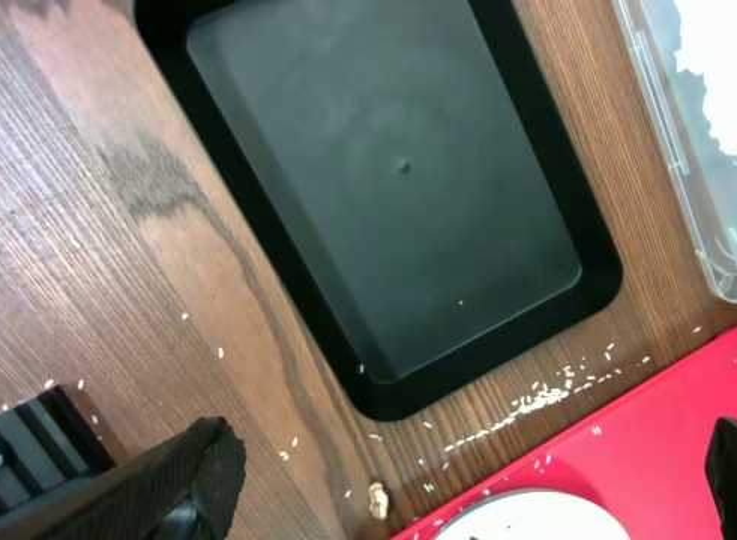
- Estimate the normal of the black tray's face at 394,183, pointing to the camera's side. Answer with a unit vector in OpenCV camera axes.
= (-0.01, 0.12, -0.99)
